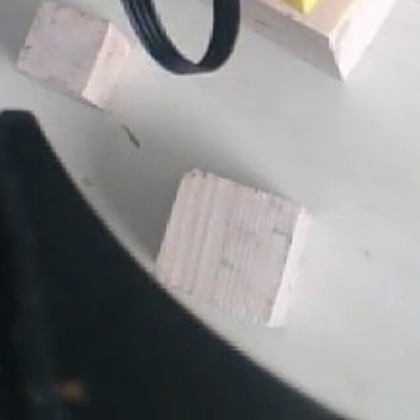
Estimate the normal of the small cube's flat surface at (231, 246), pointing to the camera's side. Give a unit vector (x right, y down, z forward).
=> x=-0.17, y=-0.11, z=-0.98
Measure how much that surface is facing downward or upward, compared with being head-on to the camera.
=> Up by 5°.
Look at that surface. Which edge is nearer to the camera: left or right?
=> Right.
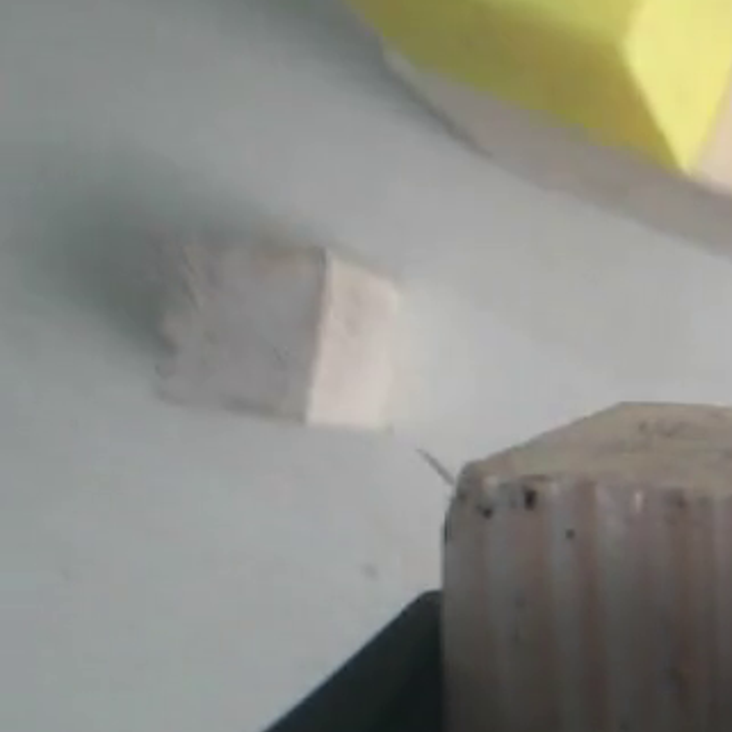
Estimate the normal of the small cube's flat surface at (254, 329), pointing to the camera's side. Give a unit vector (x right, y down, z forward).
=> x=-0.42, y=-0.06, z=-0.91
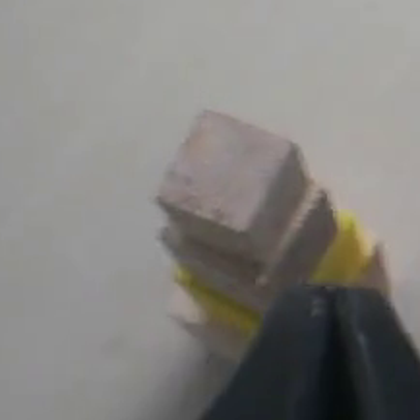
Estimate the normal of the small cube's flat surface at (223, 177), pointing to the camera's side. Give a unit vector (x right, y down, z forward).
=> x=-0.23, y=-0.33, z=-0.92
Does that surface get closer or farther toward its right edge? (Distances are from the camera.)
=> Closer.
